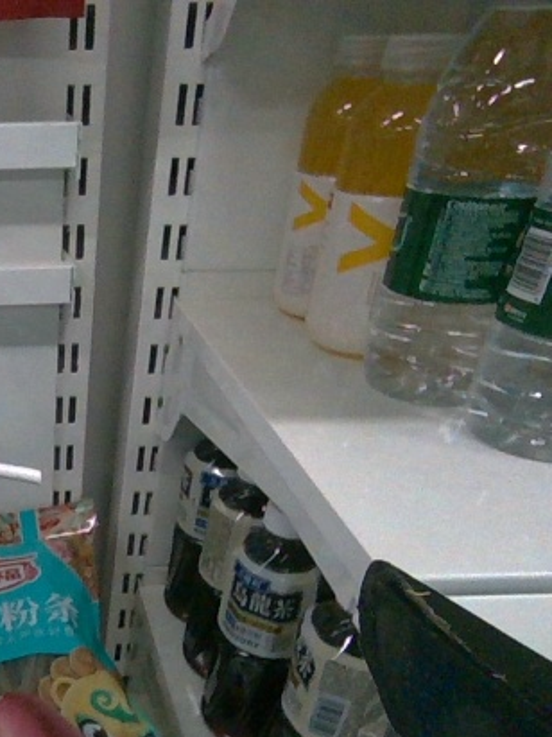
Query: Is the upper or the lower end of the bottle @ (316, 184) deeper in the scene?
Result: Lower.
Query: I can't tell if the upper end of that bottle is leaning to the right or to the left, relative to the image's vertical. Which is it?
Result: Right.
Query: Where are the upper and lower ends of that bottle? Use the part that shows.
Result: (353, 34) and (283, 314)
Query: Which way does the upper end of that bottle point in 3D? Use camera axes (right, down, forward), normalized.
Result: [0.19, -0.87, -0.46]
